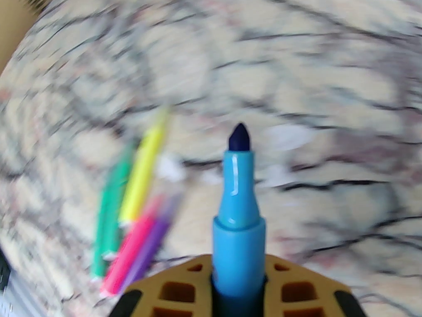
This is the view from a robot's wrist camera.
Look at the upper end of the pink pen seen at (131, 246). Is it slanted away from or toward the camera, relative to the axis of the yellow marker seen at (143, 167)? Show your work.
Ends: upper (160, 193); lower (105, 296)
Axis, lower to upper (right, down, forward): x=0.48, y=-0.87, z=0.14
Other ends: upper (164, 106); lower (126, 227)
Other axis, lower to upper: x=0.25, y=-0.93, z=0.26
Result: Toward

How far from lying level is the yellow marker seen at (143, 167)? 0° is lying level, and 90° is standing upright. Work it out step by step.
Ends: lower (126, 227); upper (164, 106)
Axis, upper to lower (right, down, forward): x=-0.25, y=0.93, z=-0.26
Up: x=-0.31, y=-0.27, z=-0.91
Result: 4 deg

